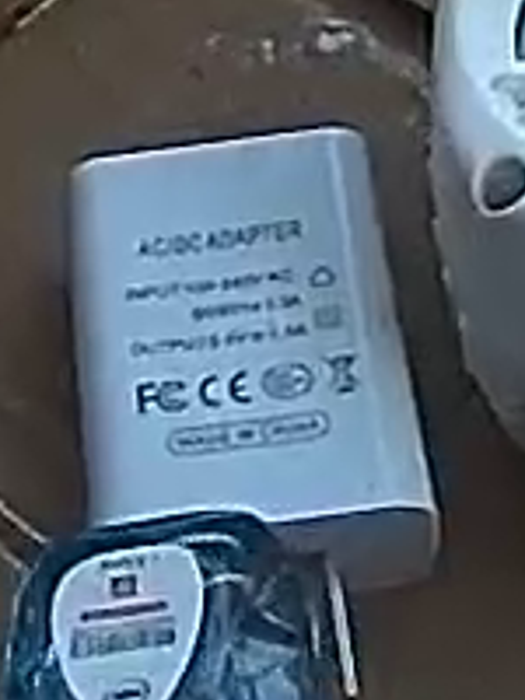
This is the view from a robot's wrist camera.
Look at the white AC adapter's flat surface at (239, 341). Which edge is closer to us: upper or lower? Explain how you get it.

Normal (right, down, forward): (-0.06, -0.45, -0.89)
Result: lower

